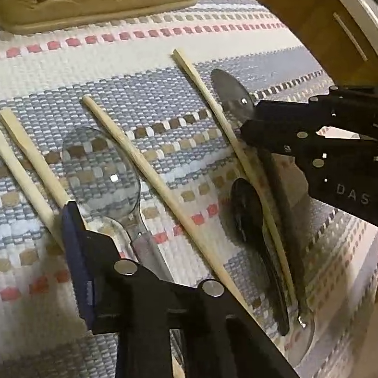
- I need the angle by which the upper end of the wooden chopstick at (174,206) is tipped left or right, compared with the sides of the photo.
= 37° left
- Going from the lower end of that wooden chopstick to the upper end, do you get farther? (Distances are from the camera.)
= no
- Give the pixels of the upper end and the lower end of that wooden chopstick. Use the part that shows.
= (83,96) and (252,321)
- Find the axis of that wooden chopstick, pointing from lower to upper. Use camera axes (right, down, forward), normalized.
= [-0.62, -0.77, -0.18]
